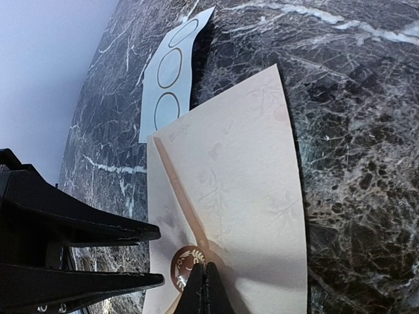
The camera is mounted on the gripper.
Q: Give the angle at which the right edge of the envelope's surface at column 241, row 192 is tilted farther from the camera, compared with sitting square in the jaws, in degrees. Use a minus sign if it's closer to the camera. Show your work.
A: Normal (right, down, forward): x=-0.69, y=-0.19, z=-0.70
Line between the fingertips: x=1.00, y=-0.01, z=0.02
Result: -45
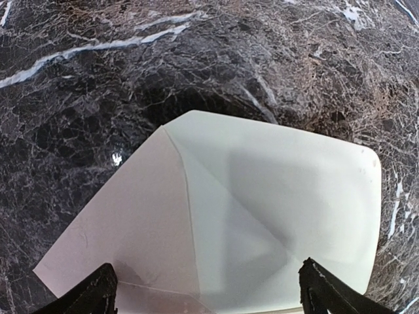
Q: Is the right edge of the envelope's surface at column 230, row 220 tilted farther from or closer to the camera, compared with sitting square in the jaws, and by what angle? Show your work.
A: Normal (right, down, forward): x=0.10, y=-0.05, z=-0.99
Line between the fingertips: x=1.00, y=-0.02, z=0.01
Result: farther from the camera by 5 deg
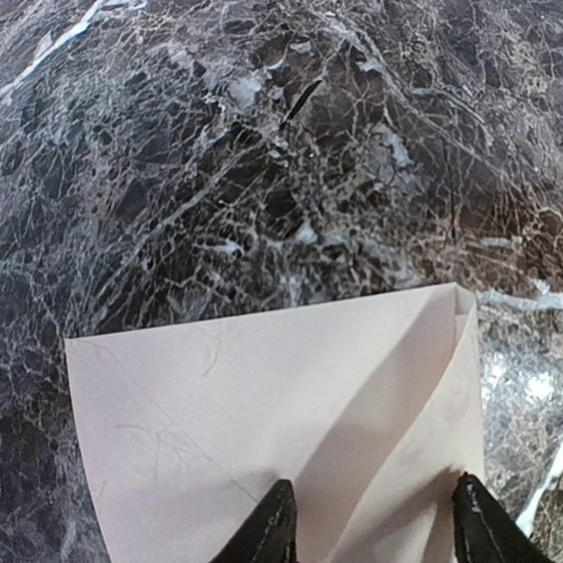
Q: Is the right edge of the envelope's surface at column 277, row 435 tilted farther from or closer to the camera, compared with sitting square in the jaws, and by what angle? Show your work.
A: Normal (right, down, forward): x=-0.09, y=-0.17, z=-0.98
Line between the fingertips: x=0.97, y=-0.02, z=-0.22
Result: farther from the camera by 8 deg
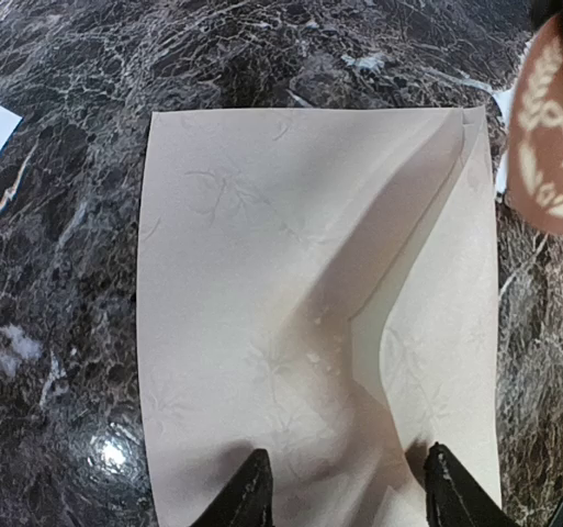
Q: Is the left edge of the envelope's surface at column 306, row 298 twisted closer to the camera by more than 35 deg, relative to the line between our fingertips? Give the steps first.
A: Normal (right, down, forward): x=0.06, y=-0.24, z=-0.97
Line between the fingertips: x=0.98, y=-0.02, z=-0.17
Result: no
